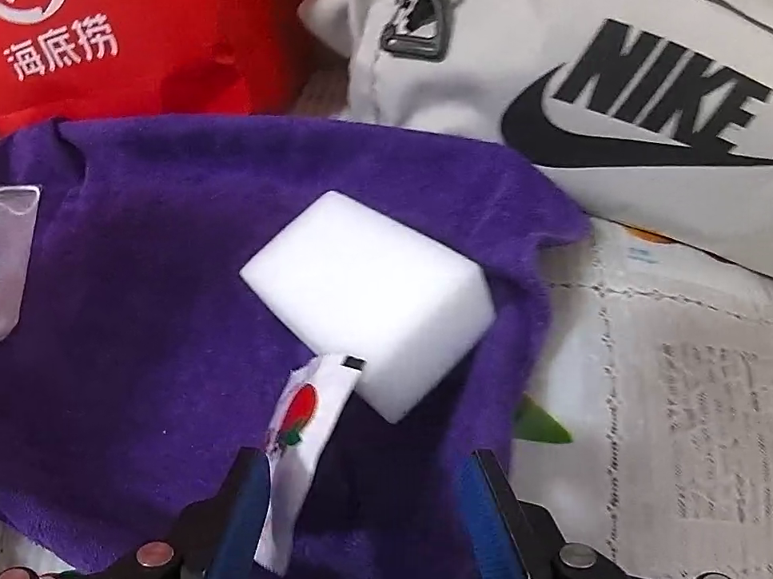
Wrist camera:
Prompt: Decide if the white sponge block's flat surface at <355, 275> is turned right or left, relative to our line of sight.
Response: Left.

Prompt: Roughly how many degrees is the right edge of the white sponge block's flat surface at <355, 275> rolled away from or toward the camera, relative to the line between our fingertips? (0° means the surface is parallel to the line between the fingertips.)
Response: 25 degrees toward.

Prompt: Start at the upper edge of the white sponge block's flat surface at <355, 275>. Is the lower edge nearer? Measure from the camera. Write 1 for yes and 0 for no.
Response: 1

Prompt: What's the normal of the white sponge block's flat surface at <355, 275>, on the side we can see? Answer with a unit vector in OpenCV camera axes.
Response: x=-0.38, y=-0.57, z=-0.72

